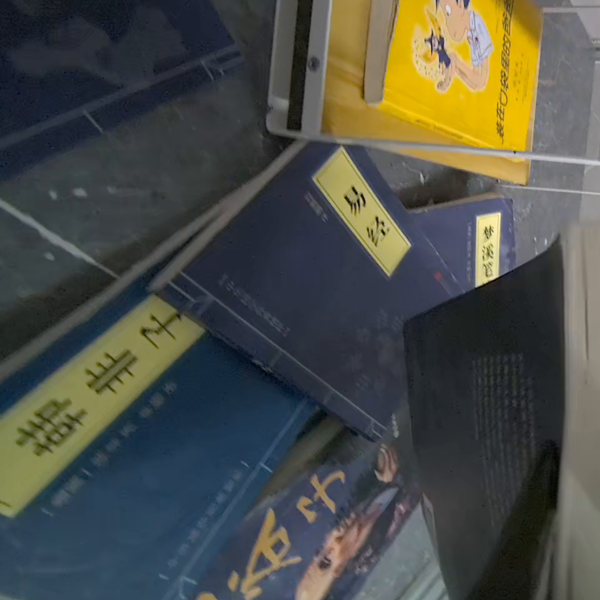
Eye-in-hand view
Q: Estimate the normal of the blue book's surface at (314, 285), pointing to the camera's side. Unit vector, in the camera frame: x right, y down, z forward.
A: x=0.65, y=0.13, z=-0.75
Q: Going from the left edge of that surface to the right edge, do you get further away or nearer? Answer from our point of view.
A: further away
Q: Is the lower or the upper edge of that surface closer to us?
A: upper
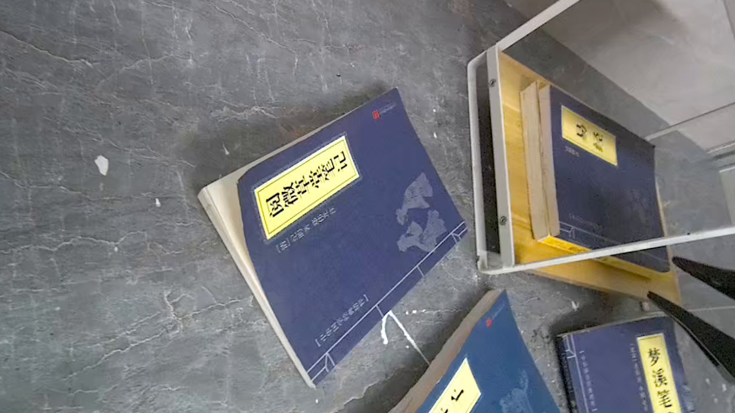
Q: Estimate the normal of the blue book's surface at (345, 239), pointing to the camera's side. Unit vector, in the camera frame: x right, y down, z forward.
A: x=0.64, y=-0.19, z=-0.74
